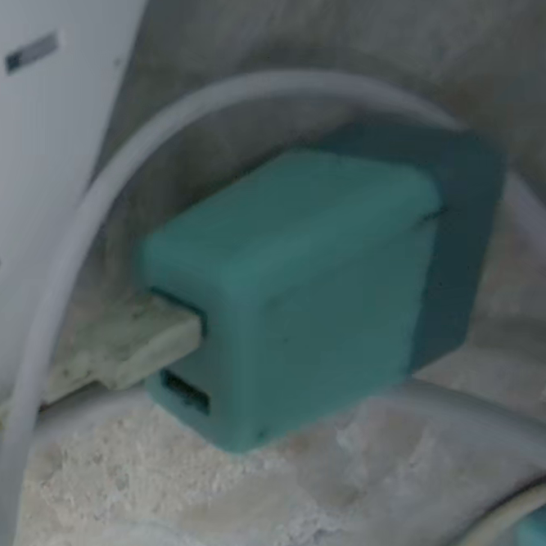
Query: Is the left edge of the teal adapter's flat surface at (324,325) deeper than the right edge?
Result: Nope.
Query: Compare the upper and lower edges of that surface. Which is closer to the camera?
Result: The upper edge.
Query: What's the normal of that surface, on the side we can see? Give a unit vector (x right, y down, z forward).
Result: [0.68, 0.25, -0.69]
